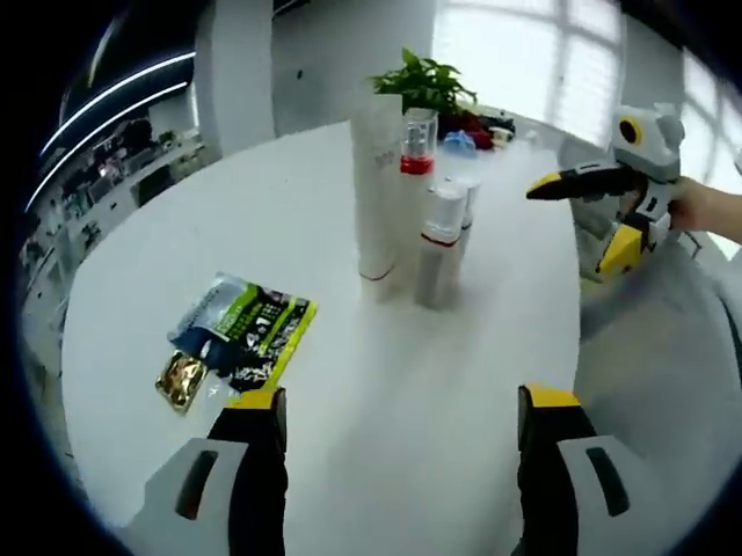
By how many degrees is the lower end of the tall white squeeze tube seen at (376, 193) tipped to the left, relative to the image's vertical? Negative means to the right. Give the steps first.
Ends: lower (375, 294); upper (379, 94)
Result: 1

